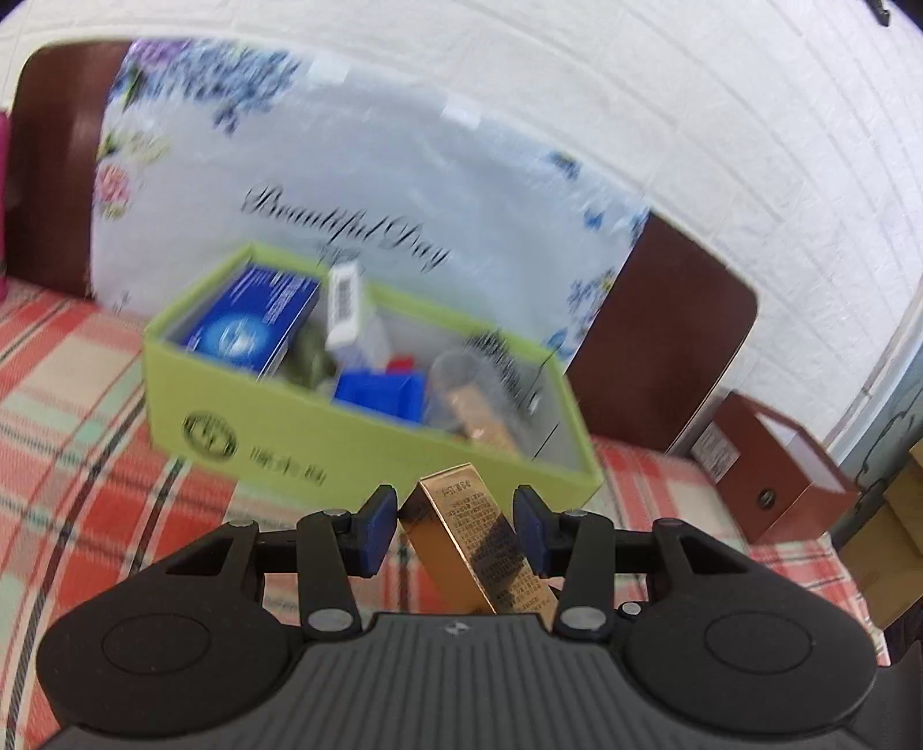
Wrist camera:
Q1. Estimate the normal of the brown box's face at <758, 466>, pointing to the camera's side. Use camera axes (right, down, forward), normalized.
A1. [-0.90, -0.24, -0.35]

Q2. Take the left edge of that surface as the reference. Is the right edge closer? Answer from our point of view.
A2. yes

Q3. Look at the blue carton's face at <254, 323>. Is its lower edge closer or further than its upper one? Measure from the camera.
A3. closer

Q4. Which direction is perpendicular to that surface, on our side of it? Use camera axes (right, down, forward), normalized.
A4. [0.29, -0.70, -0.65]

